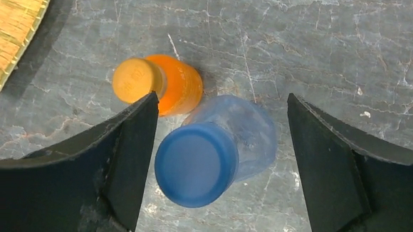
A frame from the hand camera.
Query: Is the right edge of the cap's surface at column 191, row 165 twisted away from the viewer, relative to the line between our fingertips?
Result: Nope.
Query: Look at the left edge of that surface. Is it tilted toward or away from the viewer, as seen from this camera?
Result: Away from the viewer.
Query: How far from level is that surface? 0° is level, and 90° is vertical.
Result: 1 degree.
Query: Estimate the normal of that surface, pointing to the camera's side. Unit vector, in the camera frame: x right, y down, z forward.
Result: [-0.22, 0.01, -0.97]
